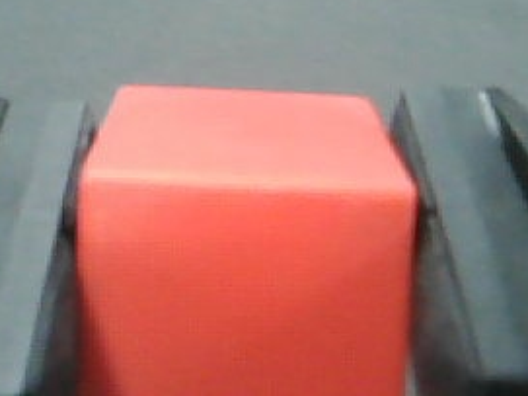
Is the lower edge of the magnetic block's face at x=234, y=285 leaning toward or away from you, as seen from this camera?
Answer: away from me
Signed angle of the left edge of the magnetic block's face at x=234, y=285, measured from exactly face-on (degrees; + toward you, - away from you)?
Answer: 0
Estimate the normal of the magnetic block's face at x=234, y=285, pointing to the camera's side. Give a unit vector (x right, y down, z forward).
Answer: [0.03, 0.39, -0.92]
